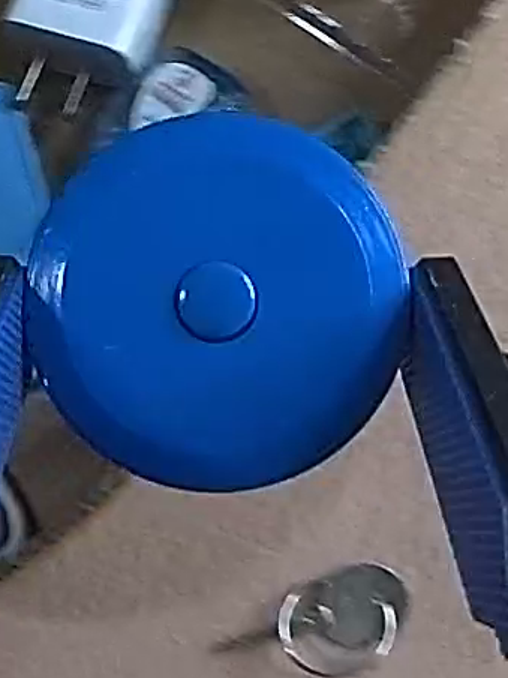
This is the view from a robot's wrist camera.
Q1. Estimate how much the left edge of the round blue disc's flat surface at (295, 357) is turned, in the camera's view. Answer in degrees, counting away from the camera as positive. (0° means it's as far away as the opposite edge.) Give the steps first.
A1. Normal (right, down, forward): (0.01, 0.07, -1.00)
Result: -3

